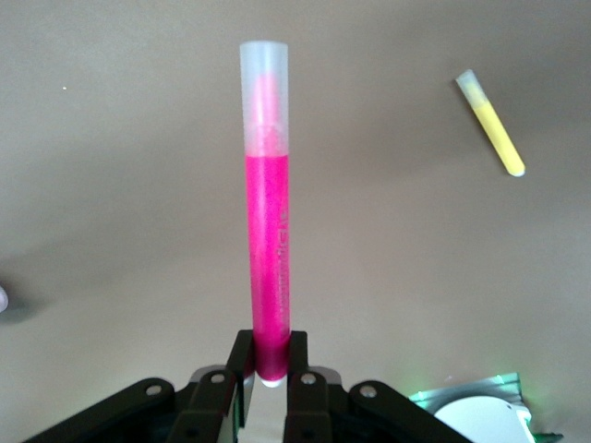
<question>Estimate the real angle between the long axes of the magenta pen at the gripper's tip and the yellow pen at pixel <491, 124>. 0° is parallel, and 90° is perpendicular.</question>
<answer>41 degrees.</answer>
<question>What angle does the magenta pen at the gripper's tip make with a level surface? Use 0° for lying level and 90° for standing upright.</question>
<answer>13 degrees.</answer>
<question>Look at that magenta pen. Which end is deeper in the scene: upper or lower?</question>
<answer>Lower.</answer>
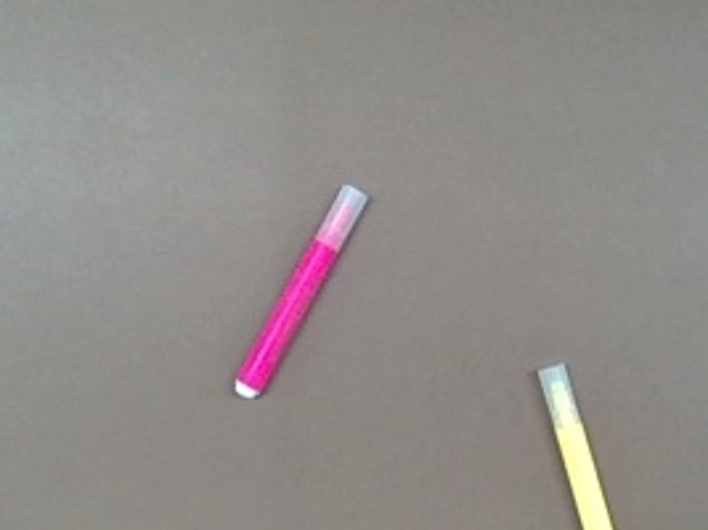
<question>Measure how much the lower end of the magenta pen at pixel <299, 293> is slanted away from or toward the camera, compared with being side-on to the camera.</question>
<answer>0 degrees.</answer>
